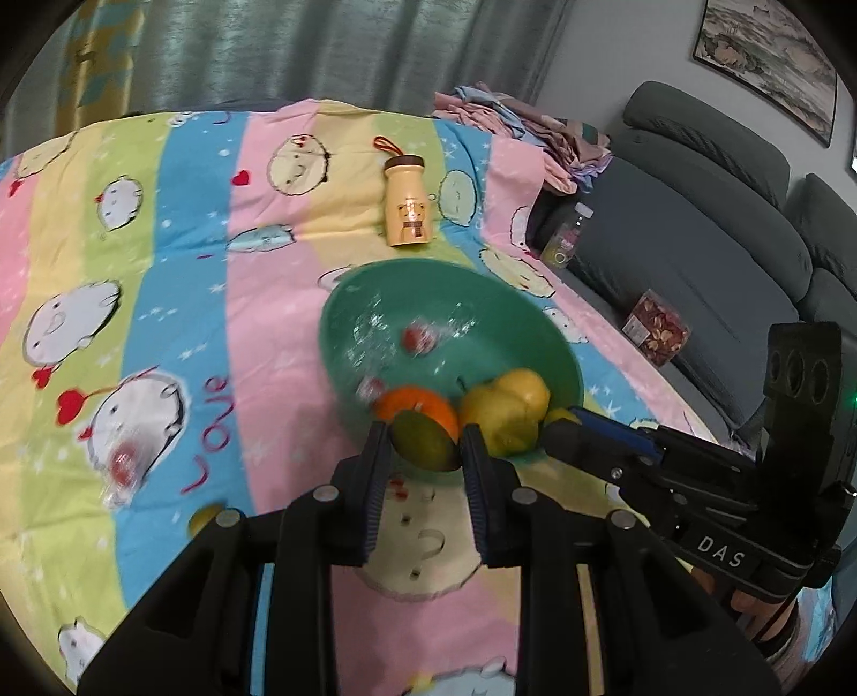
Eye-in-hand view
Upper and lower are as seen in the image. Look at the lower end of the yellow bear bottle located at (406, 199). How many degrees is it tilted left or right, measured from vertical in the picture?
6° right
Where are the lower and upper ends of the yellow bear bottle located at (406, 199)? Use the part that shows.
(411, 246) and (401, 153)
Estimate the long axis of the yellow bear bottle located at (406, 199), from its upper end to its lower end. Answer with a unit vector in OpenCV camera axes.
x=0.11, y=0.98, z=0.17
